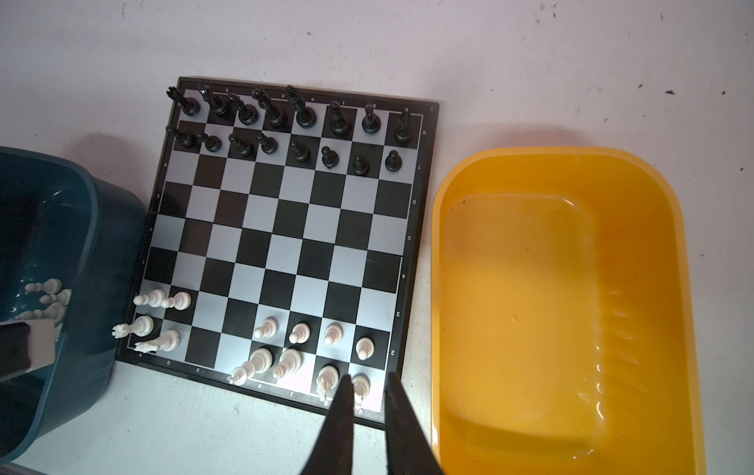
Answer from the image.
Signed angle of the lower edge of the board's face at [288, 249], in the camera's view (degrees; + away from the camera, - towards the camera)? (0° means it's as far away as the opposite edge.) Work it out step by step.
Normal (right, down, forward): x=-0.07, y=-0.11, z=-0.99
Result: -4
